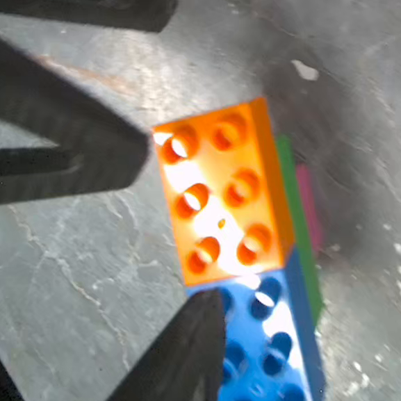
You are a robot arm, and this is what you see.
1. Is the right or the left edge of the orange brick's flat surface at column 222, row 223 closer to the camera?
Right.
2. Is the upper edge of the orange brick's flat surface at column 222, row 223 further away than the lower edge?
No.
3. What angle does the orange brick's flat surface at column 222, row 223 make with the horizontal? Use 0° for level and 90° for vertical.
1°.
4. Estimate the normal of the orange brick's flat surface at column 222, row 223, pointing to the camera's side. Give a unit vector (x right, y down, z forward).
(-0.36, 0.28, -0.89)
